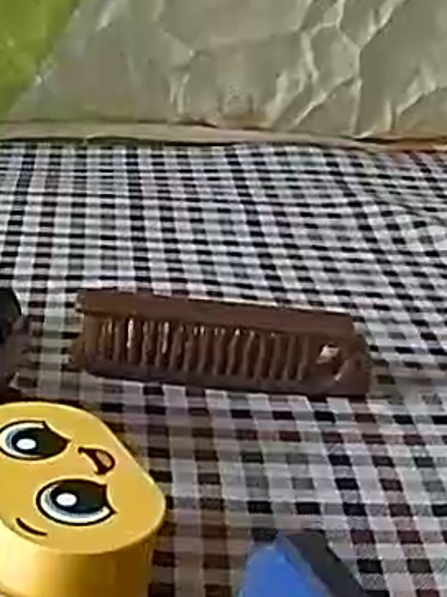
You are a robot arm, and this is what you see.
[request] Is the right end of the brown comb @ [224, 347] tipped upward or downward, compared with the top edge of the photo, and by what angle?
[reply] Downward by 6°.
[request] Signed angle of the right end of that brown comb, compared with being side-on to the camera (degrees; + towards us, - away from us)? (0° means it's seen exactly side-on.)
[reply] -5
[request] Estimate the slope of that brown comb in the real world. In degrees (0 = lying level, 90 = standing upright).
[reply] 1°.
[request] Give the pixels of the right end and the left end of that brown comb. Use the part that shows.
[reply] [375, 362] and [73, 331]
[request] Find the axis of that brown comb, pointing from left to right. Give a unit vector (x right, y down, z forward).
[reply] x=0.99, y=0.10, z=0.07
